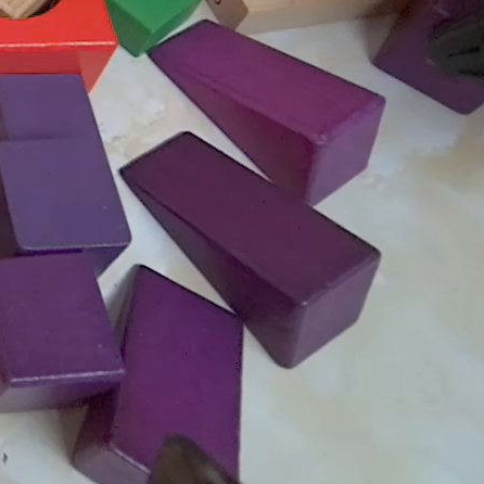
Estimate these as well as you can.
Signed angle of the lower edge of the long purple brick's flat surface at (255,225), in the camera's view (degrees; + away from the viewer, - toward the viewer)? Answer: -37
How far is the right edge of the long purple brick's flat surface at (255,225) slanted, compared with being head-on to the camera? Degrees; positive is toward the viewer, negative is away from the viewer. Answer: -7
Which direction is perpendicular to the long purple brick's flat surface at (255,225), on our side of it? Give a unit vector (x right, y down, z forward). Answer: [0.09, -0.59, -0.80]
